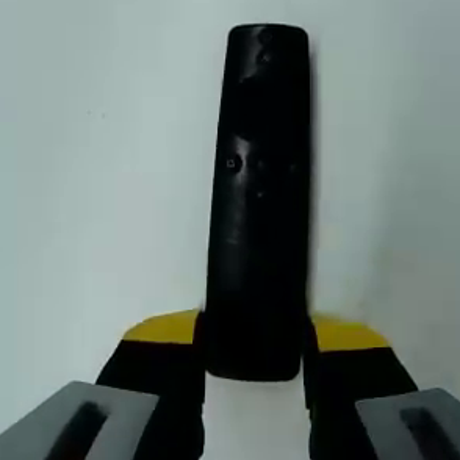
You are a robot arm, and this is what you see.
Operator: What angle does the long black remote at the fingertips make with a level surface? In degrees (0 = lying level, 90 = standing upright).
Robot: 3°
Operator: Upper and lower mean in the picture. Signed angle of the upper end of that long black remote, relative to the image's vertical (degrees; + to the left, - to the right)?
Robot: -2
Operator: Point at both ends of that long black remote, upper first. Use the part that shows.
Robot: (267, 24) and (256, 381)
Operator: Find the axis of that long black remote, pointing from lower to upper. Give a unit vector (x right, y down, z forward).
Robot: [0.04, -1.00, -0.01]
